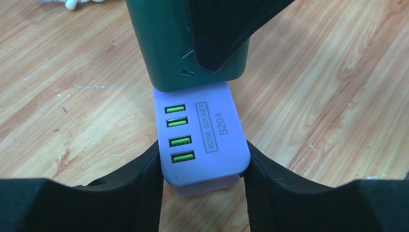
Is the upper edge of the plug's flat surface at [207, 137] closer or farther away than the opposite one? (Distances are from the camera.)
Farther away.
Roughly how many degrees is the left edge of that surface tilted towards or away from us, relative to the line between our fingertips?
2° away.
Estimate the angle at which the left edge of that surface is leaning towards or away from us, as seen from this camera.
2° away.
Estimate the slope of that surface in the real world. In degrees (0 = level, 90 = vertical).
1°.
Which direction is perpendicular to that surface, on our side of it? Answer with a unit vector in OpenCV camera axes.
[-0.05, -0.35, -0.93]
